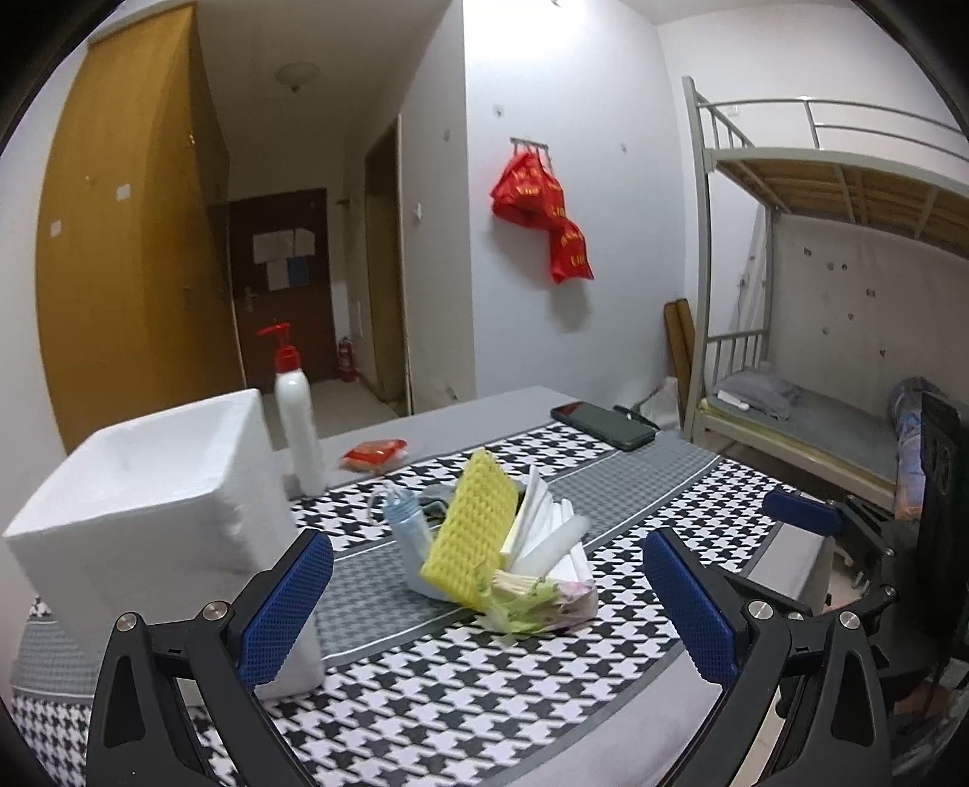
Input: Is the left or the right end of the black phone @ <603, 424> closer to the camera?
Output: Right.
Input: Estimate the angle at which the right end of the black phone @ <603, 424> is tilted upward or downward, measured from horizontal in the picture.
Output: 20° down.
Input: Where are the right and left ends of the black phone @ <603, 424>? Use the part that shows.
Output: <653, 442> and <552, 406>
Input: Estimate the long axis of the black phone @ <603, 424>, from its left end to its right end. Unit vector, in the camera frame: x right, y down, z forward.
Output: (0.62, 0.23, -0.75)
